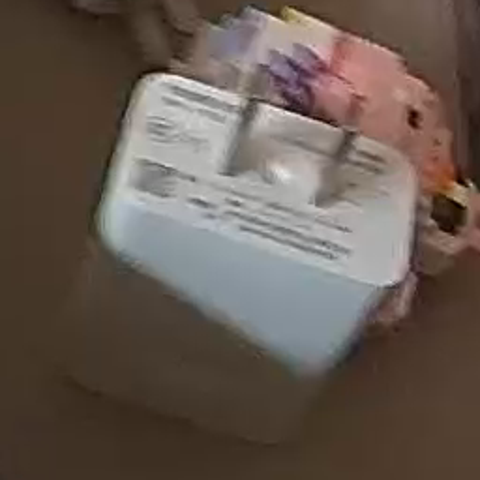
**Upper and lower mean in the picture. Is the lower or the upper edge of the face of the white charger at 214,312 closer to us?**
the upper edge

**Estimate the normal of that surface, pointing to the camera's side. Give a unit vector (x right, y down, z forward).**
[-0.14, 0.77, -0.62]

